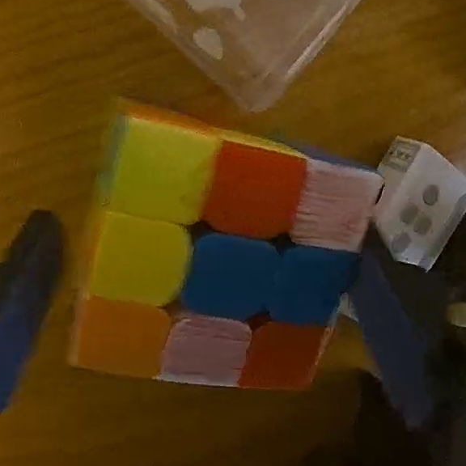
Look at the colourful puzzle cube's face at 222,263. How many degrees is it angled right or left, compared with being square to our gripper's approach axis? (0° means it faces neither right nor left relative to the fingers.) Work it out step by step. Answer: Normal (right, down, forward): (0.19, 0.29, -0.94)
Fingers: (-0.08, -0.53, 0.85)
Result: Right by 6°.
